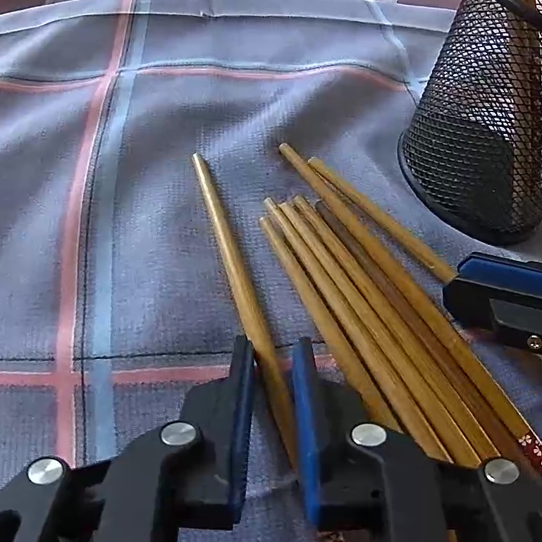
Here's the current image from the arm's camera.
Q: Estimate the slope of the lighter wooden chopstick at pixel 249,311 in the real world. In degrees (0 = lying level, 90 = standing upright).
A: 2°.
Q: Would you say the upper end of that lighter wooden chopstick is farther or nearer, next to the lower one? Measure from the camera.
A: Farther.
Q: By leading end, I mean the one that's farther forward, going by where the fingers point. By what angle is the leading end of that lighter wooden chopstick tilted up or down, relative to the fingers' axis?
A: Up by 41°.
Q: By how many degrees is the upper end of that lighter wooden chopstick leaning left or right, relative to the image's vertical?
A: Left by 19°.
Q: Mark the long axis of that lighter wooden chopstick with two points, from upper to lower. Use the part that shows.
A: 198,152 and 304,467
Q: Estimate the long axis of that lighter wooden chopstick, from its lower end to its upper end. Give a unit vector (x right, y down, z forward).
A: x=-0.31, y=-0.83, z=0.46
